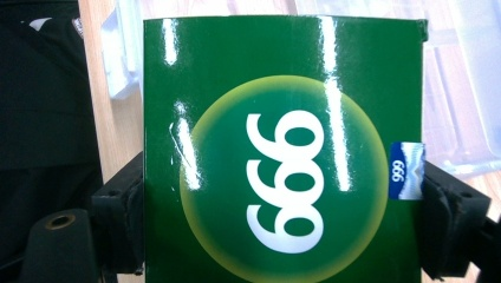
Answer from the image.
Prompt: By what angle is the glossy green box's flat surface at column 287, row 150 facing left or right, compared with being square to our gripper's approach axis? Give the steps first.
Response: Normal (right, down, forward): (0.01, 0.04, -1.00)
Fingers: (-0.01, -0.31, 0.95)
Result: 0°

